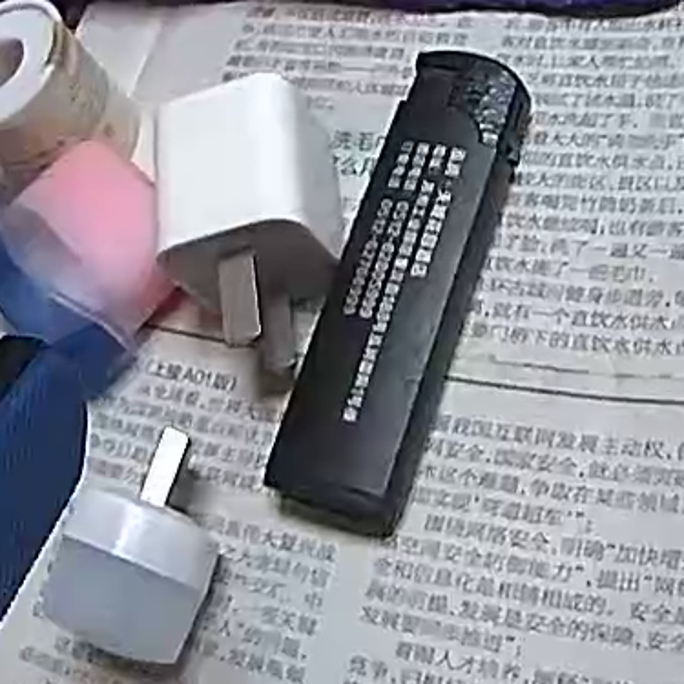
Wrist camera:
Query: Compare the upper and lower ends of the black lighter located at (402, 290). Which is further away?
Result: Upper
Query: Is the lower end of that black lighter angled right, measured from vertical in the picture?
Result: Nope
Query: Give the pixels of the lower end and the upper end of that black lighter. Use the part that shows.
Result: (325, 526) and (481, 54)
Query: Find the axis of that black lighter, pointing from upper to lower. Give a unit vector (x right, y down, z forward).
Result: x=-0.32, y=0.92, z=-0.24
